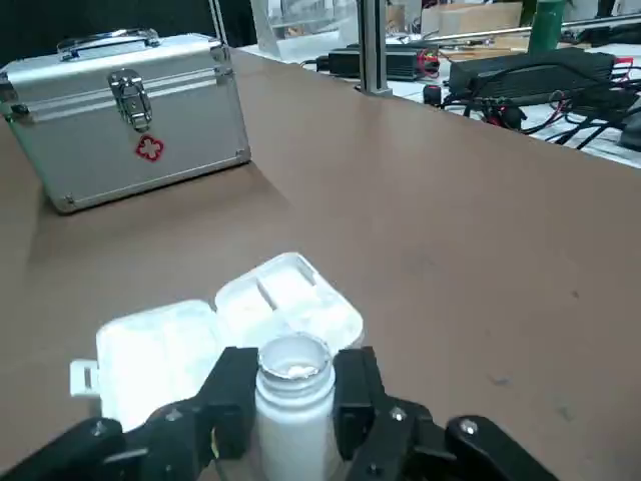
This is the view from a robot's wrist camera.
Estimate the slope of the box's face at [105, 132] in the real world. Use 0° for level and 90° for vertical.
90°
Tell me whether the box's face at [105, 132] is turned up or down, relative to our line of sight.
Down
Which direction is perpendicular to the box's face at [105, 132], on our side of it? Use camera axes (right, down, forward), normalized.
x=0.46, y=0.47, z=-0.76
